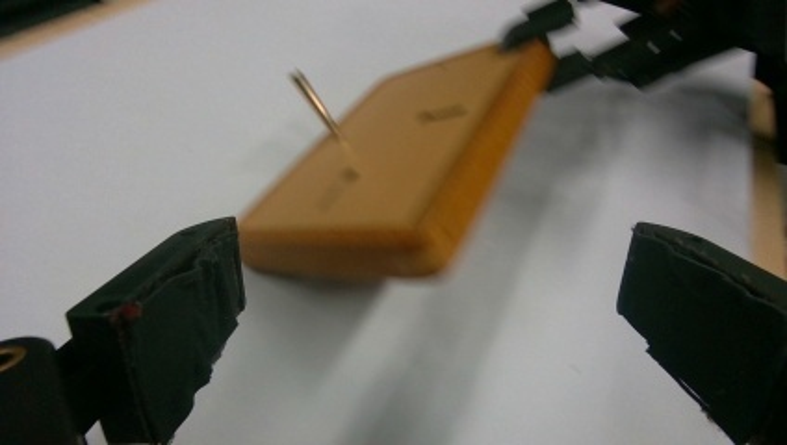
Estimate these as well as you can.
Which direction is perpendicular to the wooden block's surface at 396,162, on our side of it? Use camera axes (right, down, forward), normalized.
[-0.41, -0.73, -0.54]
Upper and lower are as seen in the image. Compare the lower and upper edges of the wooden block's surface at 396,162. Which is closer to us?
lower
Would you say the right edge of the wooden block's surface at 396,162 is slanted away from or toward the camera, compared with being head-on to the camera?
toward
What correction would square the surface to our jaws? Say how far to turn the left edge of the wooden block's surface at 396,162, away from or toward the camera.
turn it 24° toward the camera
